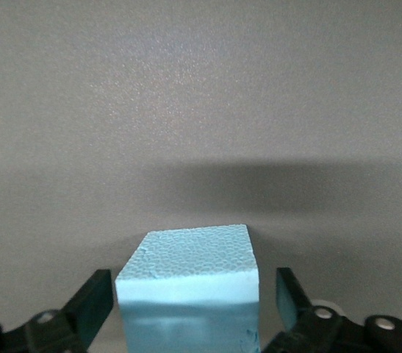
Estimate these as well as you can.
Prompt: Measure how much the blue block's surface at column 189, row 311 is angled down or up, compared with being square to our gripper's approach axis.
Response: down by 5°

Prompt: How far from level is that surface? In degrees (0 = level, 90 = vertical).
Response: 2°

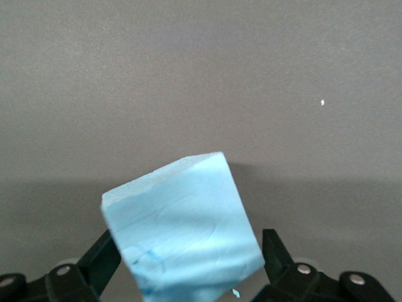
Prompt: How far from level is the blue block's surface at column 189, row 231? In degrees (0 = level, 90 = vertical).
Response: 9°

